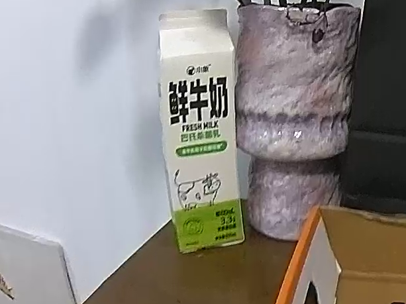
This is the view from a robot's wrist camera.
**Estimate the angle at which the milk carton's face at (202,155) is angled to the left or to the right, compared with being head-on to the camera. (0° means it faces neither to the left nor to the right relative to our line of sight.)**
To the right by 8°.

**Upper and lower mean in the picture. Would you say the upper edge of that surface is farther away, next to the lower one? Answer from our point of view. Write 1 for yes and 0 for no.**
0

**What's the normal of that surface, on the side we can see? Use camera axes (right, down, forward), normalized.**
[0.14, 0.29, -0.95]

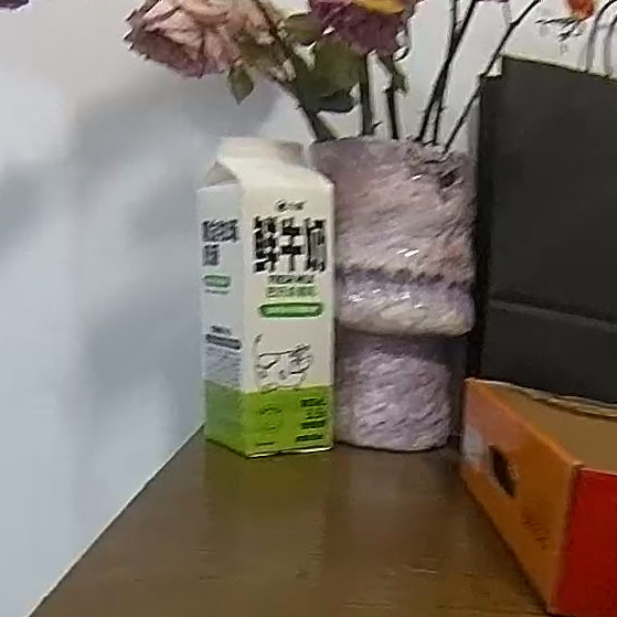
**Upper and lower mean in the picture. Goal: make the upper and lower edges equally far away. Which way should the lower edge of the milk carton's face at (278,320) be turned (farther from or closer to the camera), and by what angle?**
Turn it closer to the camera by 6°.

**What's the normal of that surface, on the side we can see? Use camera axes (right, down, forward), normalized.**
[0.53, 0.08, -0.85]

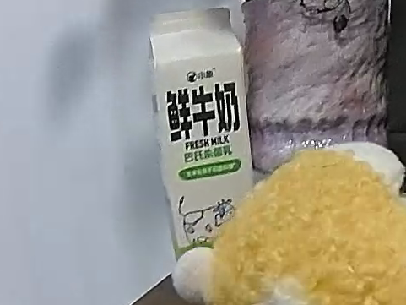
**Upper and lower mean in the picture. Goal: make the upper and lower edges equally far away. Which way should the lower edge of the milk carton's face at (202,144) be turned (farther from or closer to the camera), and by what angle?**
Turn it closer to the camera by 8°.

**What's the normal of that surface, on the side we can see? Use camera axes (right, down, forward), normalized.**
[0.14, 0.15, -0.98]

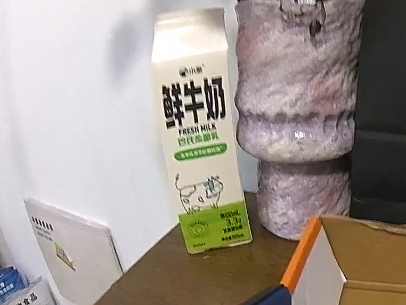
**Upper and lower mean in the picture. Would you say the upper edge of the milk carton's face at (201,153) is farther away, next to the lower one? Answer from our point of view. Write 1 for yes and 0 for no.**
0

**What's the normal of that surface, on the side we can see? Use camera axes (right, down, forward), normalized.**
[0.01, 0.33, -0.95]

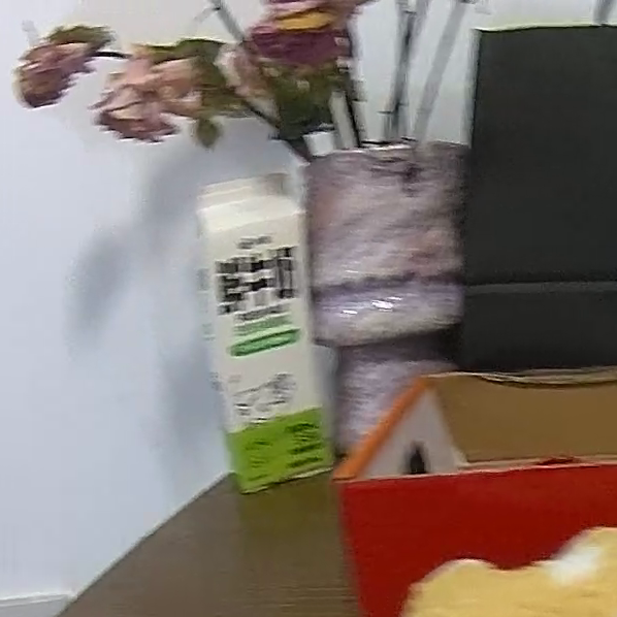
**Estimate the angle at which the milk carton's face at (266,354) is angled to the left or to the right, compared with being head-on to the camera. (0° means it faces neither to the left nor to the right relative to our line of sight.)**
To the right by 9°.

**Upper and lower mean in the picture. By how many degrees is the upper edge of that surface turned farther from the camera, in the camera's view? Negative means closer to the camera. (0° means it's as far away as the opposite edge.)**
-4

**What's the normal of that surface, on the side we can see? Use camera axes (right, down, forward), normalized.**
[0.21, 0.01, -0.98]

